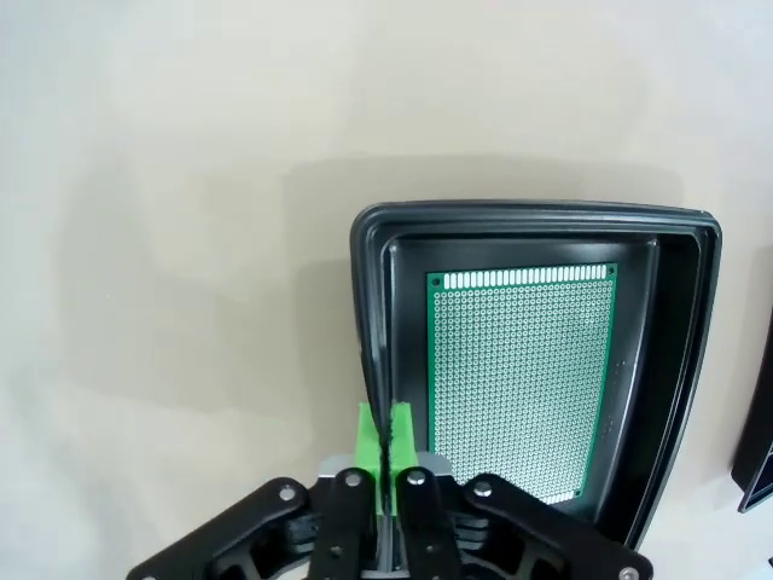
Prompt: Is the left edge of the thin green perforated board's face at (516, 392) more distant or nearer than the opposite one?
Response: Nearer.

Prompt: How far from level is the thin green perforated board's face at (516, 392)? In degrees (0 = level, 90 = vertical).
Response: 1 deg.

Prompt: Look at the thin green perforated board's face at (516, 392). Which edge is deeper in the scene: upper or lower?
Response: Lower.

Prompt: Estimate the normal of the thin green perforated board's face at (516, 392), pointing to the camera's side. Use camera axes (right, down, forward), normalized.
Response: (0.10, 0.25, -0.96)

